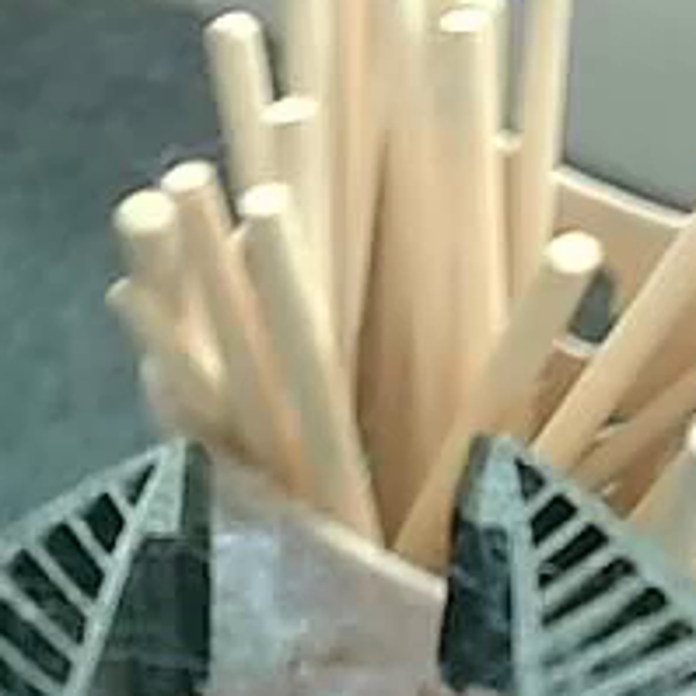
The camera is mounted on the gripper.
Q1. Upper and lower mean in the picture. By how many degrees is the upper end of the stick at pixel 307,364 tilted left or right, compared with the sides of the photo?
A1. 16 deg left

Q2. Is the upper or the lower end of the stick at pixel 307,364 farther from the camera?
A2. the lower end

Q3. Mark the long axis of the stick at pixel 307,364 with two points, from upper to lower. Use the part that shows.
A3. 257,188 and 359,546

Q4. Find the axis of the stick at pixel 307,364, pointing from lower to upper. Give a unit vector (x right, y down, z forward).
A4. x=-0.19, y=-0.71, z=-0.68

